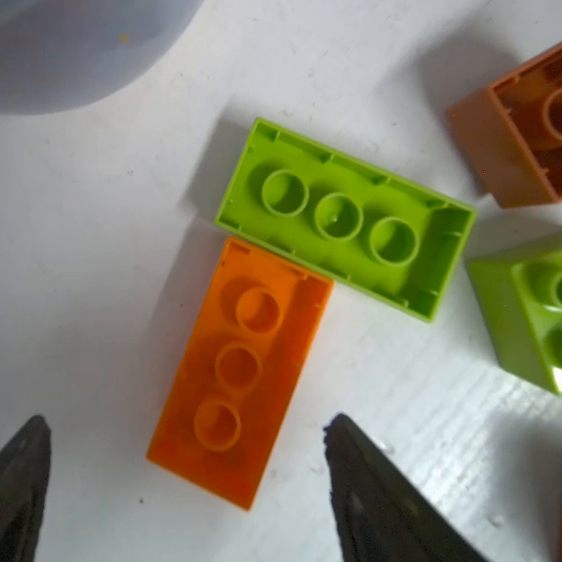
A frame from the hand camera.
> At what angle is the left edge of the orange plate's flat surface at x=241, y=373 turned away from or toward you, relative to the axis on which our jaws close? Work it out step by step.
Normal (right, down, forward): [0.15, 0.08, -0.99]
Line between the fingertips: [0.97, -0.02, 0.25]
Result: 6° away.
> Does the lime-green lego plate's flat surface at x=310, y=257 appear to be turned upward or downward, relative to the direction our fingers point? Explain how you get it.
Normal (right, down, forward): [0.17, 0.07, -0.98]
Fingers: [-0.21, -0.58, 0.79]
Result: Up.
